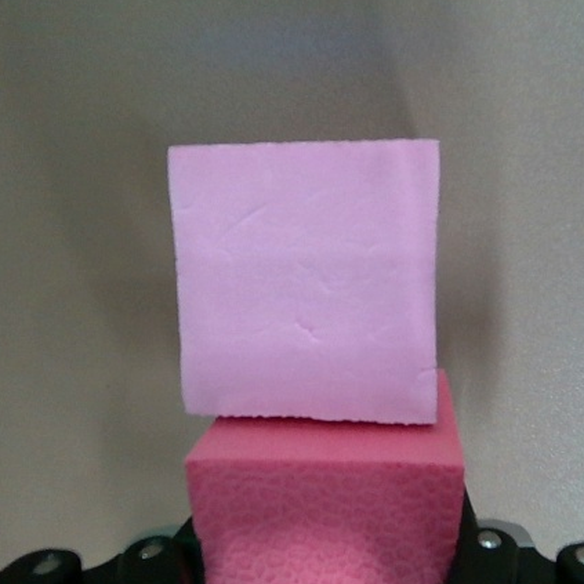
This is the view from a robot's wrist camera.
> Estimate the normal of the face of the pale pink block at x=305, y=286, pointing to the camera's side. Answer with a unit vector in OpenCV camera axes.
[-0.25, 0.12, -0.96]
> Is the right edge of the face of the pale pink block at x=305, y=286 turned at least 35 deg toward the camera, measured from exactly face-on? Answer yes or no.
no
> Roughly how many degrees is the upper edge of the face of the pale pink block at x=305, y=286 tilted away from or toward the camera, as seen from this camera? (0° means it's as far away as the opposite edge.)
6 deg toward
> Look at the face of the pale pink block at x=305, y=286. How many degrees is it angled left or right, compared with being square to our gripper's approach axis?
6 deg left
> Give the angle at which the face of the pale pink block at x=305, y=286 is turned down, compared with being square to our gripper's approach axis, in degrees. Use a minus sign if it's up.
0
